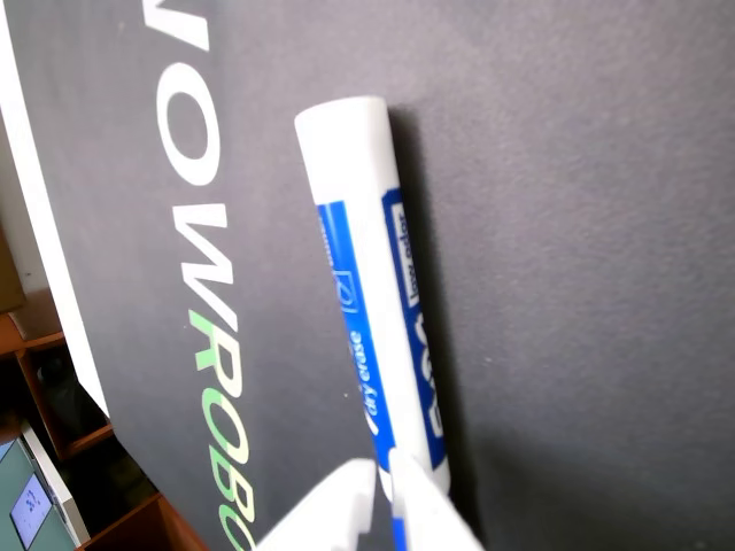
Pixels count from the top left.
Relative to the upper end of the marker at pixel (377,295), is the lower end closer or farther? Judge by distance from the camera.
Farther.
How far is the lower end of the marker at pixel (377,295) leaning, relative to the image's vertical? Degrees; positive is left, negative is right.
-12
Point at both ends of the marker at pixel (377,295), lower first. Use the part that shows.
(421,497) and (335,101)
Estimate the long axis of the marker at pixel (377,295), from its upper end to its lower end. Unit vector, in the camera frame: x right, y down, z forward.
(0.21, 0.96, 0.20)
